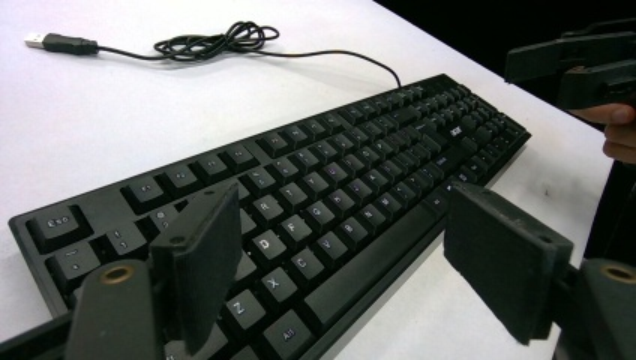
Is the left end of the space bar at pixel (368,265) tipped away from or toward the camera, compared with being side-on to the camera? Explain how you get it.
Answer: Ends: left (306,320); right (429,211)
Axis, right to left (right, down, forward): x=-0.68, y=0.35, z=-0.64
Result: Toward.
